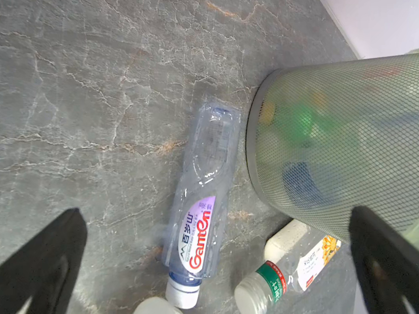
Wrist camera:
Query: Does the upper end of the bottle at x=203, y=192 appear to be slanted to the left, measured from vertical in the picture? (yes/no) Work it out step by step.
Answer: Ends: upper x=218, y=102; lower x=183, y=308
Result: No
